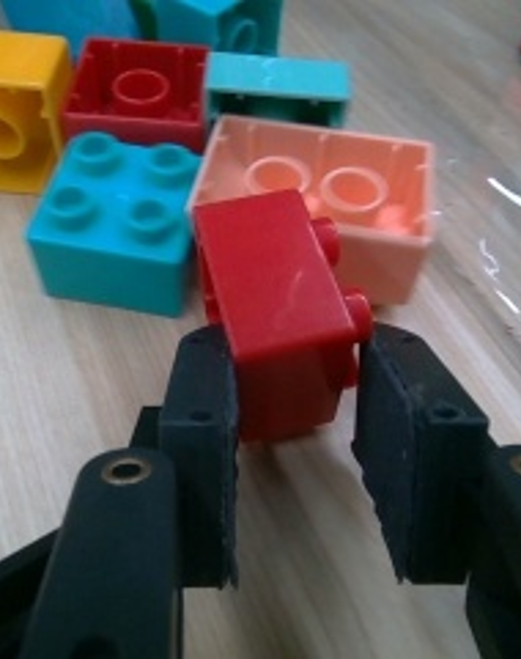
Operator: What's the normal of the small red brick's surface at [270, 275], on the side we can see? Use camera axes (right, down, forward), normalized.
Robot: (-0.02, -0.51, -0.86)
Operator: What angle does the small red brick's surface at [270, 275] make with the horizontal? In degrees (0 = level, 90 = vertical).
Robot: 6°
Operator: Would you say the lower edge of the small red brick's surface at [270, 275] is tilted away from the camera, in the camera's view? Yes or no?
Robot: no
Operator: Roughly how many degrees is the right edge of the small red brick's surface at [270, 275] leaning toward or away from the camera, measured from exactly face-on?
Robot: 0°
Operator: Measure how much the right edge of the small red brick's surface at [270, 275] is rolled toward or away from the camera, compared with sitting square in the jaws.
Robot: toward the camera by 2°
